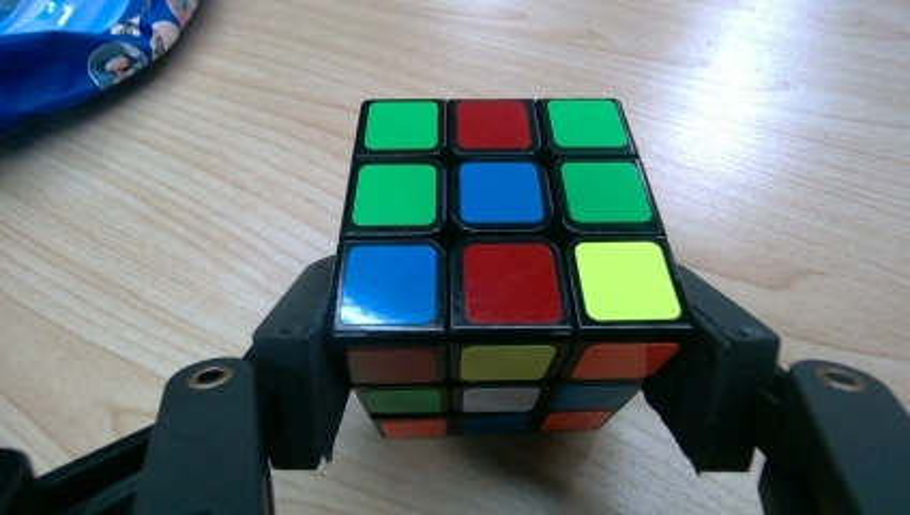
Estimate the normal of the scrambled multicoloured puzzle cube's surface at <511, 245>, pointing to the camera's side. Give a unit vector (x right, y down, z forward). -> (0.01, -0.50, -0.86)
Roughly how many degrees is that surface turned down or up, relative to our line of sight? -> Up by 32 deg.
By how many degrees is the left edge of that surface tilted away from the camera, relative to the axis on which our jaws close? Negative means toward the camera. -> 0
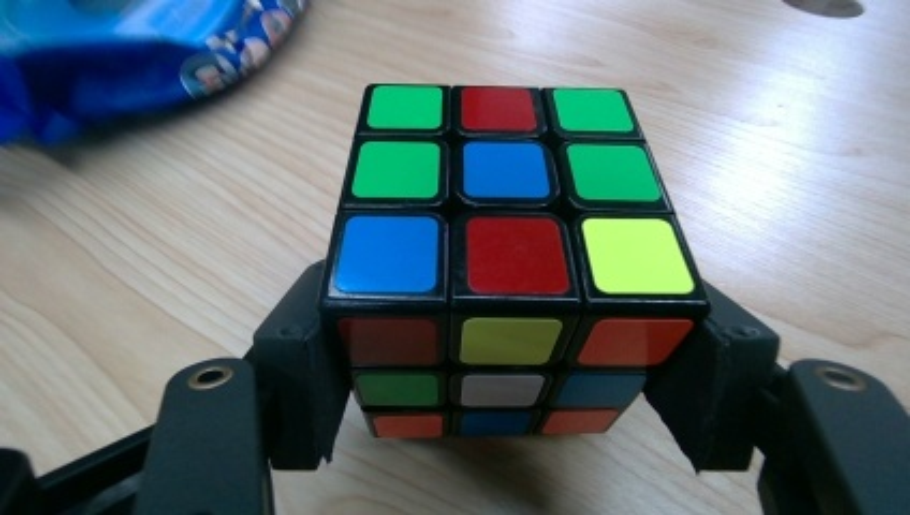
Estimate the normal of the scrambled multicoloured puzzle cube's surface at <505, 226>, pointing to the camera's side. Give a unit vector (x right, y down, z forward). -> (0.03, -0.59, -0.81)
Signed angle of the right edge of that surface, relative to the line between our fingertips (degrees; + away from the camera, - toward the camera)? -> 1
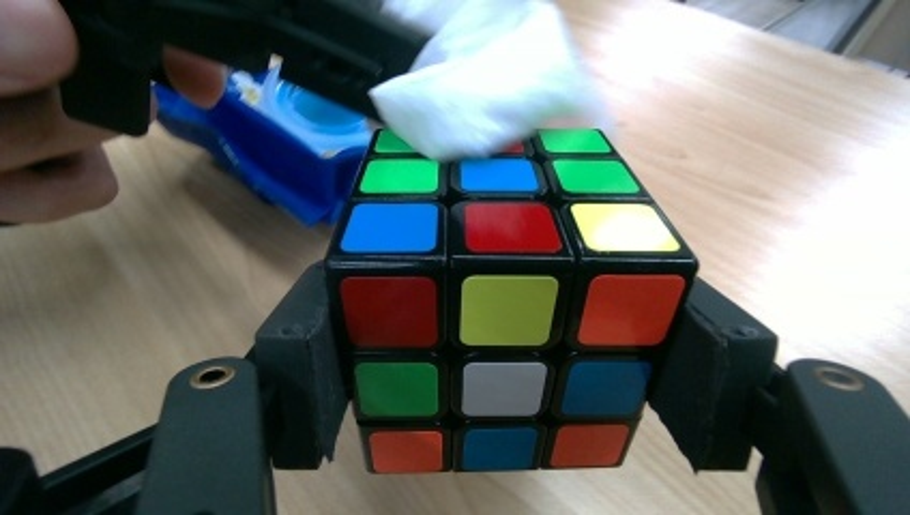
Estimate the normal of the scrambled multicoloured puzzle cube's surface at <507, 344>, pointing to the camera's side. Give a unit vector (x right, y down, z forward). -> (0.04, 0.53, -0.85)
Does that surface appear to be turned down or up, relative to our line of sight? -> Down.
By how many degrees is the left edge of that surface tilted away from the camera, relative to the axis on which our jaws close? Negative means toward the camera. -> -2
